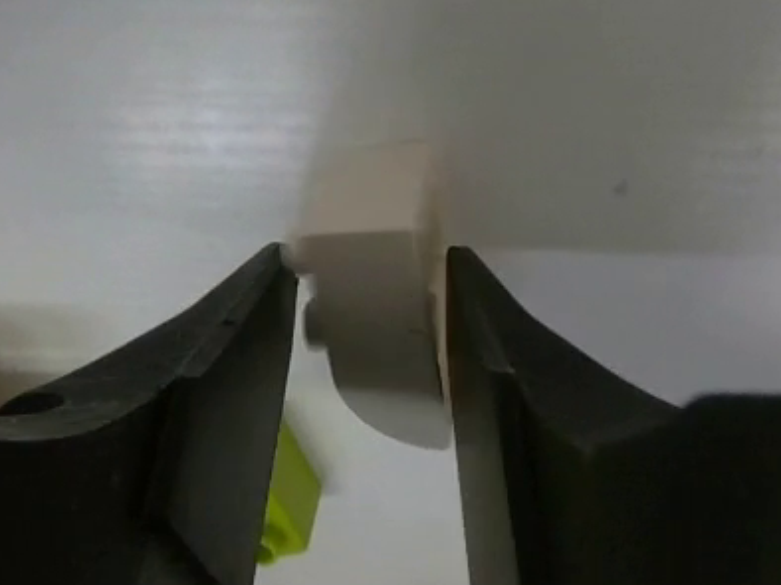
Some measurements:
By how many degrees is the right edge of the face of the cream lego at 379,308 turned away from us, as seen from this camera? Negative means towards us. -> -17
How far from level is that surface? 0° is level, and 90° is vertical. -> 6°
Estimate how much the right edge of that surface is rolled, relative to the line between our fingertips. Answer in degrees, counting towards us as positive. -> 12
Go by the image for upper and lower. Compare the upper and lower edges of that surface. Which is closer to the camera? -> upper
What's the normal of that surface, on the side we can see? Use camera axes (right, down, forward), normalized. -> [-0.22, 0.57, -0.79]
